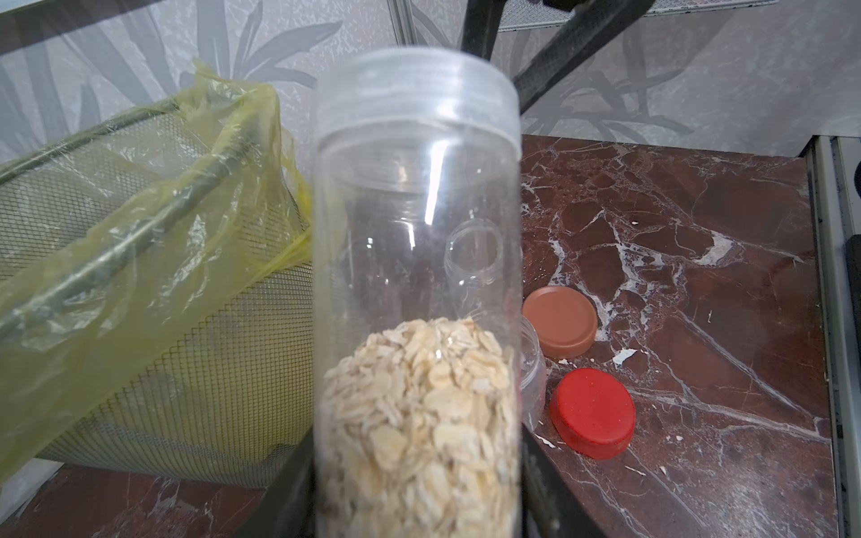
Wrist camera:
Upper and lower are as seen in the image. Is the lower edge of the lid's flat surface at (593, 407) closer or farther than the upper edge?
closer
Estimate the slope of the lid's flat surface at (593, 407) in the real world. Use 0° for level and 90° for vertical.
2 degrees
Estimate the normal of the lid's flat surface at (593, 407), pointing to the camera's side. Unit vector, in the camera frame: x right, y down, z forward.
[-0.21, -0.62, -0.75]
